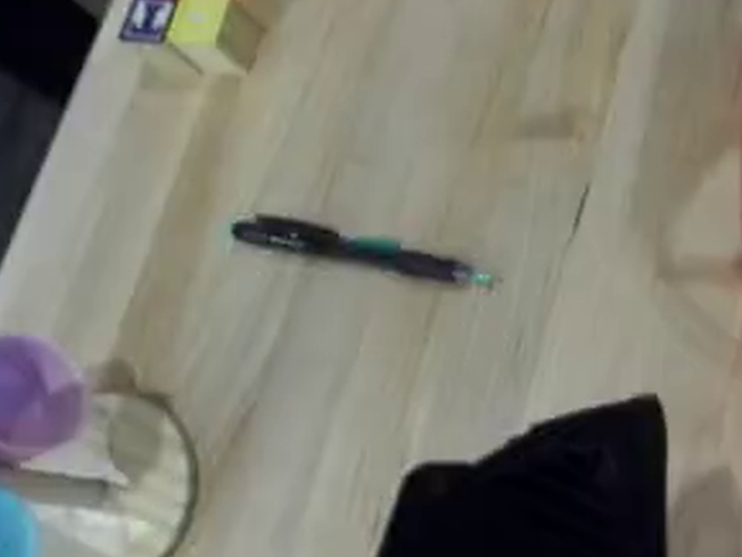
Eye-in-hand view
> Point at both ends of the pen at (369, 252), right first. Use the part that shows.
(494, 280) and (233, 222)
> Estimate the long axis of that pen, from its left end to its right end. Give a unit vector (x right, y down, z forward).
(0.83, 0.19, -0.53)
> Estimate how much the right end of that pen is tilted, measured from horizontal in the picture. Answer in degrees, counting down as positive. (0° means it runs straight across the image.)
13
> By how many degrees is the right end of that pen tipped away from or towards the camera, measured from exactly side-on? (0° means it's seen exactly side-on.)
towards by 33°
